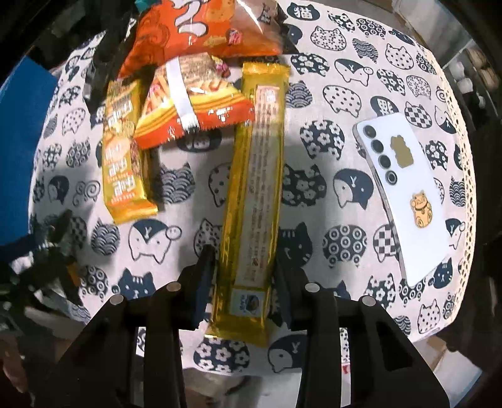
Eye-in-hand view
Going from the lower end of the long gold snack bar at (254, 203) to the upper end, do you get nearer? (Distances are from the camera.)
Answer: no
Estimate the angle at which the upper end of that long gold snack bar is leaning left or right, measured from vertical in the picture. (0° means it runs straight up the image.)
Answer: 6 deg right
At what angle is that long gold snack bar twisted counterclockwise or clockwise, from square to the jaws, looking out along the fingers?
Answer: 7 deg clockwise
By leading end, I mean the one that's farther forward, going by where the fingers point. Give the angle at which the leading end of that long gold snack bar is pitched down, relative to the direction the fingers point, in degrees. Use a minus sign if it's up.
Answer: -67
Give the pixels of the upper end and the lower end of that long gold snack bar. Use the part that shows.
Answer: (267, 61) and (237, 344)
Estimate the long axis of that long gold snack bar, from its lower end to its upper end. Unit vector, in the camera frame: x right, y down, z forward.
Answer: (0.11, -0.98, 0.14)
